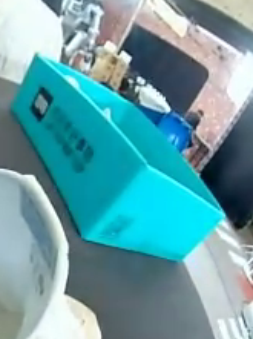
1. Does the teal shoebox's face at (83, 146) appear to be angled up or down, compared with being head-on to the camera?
up
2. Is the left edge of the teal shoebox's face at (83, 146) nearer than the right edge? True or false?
false
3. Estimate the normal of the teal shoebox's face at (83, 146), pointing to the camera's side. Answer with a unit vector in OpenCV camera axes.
x=-0.60, y=-0.26, z=-0.75
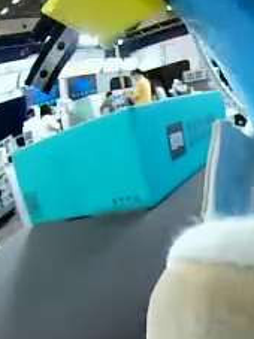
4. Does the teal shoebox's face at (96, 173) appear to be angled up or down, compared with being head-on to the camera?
down
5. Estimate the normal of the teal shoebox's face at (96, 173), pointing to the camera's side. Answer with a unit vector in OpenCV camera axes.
x=-0.54, y=0.31, z=-0.78
